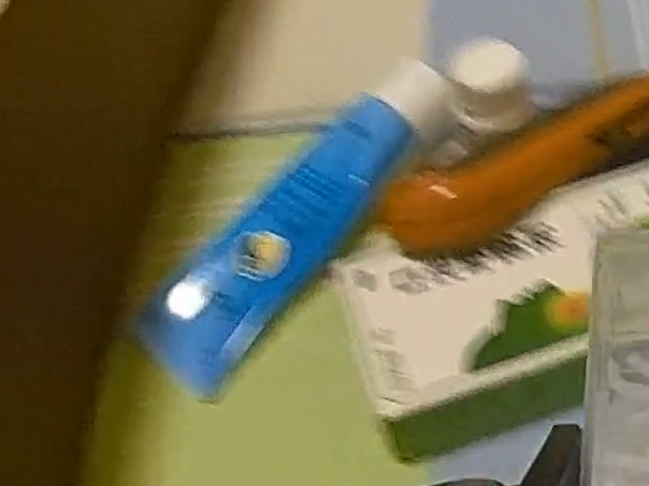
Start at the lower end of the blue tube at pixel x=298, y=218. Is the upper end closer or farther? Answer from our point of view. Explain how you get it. Ends: upper x=441, y=76; lower x=162, y=366
Axis, lower to upper (right, down, forward): [0.69, -0.71, 0.14]
Result: farther
